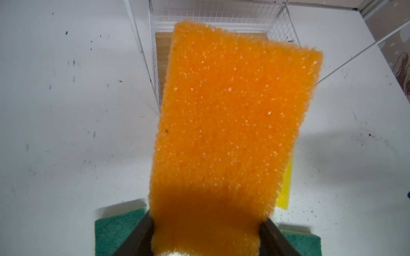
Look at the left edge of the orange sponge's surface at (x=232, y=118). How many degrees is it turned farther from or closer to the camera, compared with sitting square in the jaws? 3° farther
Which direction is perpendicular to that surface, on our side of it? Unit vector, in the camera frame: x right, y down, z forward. [-0.04, 0.19, -0.98]
